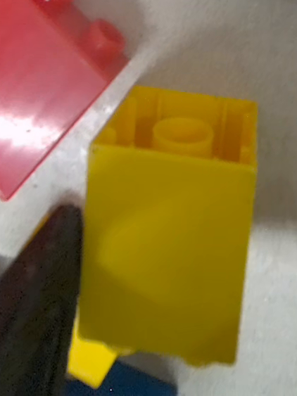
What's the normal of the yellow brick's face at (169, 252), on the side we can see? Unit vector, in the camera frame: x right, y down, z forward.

(-0.23, 0.41, -0.89)

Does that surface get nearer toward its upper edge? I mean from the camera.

yes

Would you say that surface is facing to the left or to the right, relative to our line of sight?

left

